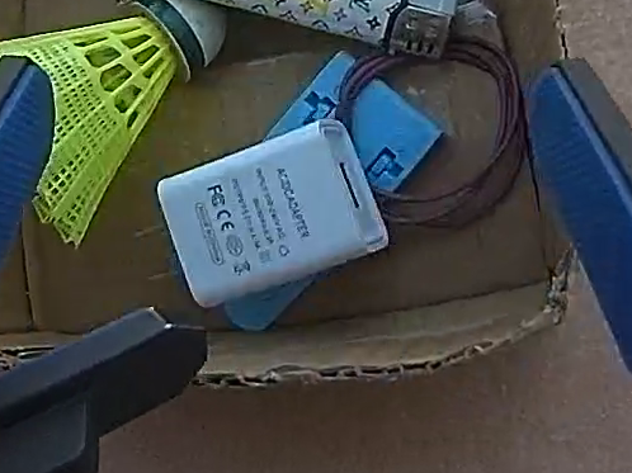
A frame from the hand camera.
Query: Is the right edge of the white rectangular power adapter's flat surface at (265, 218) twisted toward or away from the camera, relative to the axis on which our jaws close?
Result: toward the camera
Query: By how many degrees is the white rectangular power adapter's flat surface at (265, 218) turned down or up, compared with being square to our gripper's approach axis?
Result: 37° up
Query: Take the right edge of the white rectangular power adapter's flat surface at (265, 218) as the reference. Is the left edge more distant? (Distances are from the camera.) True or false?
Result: true
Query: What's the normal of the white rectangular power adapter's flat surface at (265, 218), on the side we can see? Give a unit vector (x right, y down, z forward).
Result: x=-0.25, y=0.10, z=-0.96
